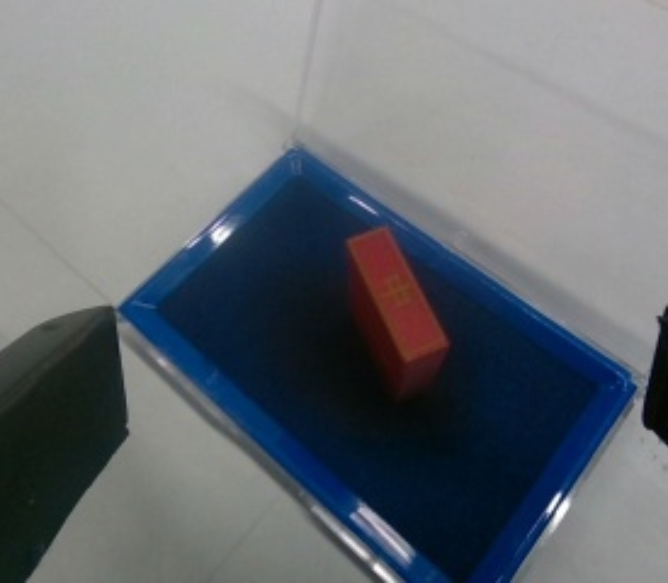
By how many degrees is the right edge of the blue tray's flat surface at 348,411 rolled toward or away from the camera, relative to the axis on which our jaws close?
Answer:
Toward by 3 degrees.
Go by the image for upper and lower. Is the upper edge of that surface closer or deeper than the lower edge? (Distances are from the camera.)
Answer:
Deeper.
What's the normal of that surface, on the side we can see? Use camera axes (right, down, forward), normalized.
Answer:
x=-0.04, y=-0.42, z=-0.91
